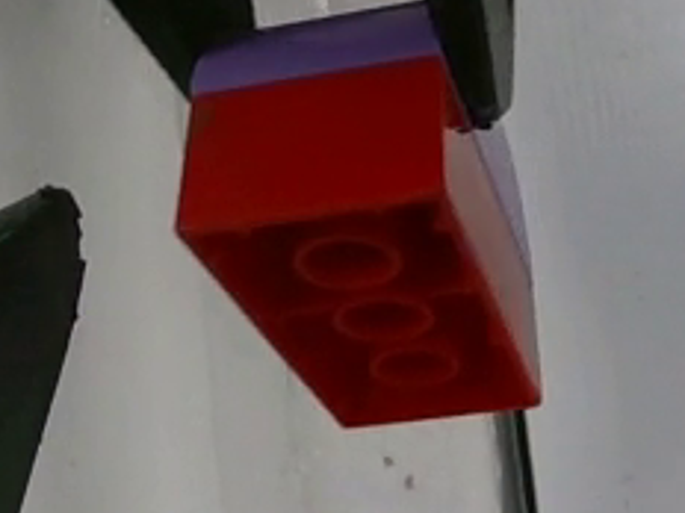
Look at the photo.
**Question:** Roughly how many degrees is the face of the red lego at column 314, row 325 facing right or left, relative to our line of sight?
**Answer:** 1° left

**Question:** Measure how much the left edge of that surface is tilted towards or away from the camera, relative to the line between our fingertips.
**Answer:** 3° towards the camera

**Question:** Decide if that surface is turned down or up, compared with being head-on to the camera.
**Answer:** down

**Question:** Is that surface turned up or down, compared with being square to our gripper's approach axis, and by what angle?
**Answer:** 2° down

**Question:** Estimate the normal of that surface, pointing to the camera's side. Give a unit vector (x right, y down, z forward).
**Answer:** x=0.00, y=0.87, z=-0.49

